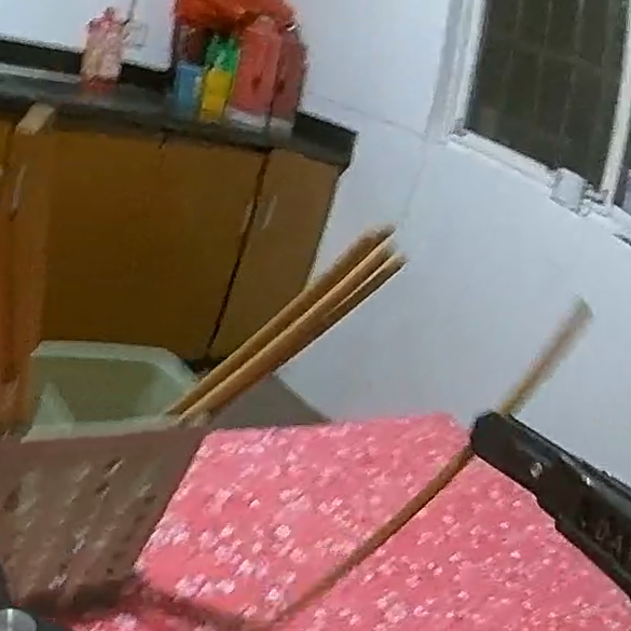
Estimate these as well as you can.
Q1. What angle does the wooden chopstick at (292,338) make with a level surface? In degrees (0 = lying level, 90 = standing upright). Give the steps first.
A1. Ends: right (392,248); left (185,423)
Axis, left to right (right, down, forward): (0.77, -0.61, -0.19)
Up: (0.39, -0.88, -0.27)
Result: 63 degrees.

